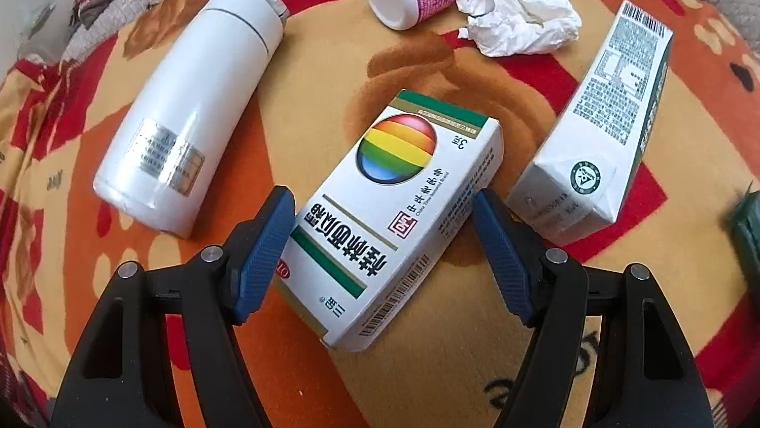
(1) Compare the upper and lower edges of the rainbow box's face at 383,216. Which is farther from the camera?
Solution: The upper edge
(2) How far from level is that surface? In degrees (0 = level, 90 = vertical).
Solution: 7°
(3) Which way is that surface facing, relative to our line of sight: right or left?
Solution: Left
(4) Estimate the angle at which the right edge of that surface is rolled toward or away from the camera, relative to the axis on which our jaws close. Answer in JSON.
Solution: {"direction": "toward", "degrees": 18}
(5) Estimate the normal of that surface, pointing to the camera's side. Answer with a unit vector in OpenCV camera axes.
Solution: x=-0.30, y=-0.30, z=-0.90
